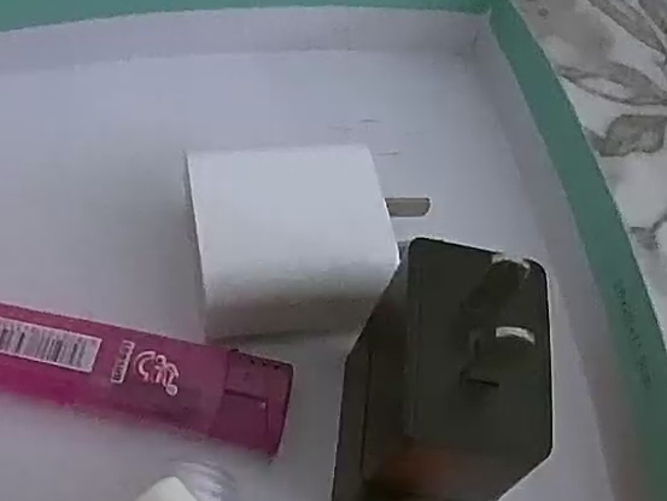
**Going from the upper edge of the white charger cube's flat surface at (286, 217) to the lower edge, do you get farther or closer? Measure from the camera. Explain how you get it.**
Normal (right, down, forward): x=0.17, y=-0.51, z=-0.84
Result: Closer.

